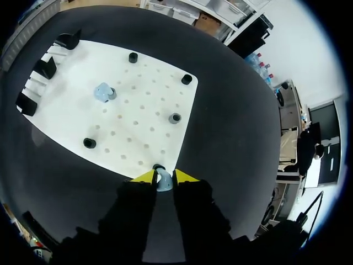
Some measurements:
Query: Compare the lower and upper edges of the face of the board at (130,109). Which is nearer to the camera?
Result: Lower.
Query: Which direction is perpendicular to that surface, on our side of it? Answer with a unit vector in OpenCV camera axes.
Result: [0.36, -0.11, -0.93]
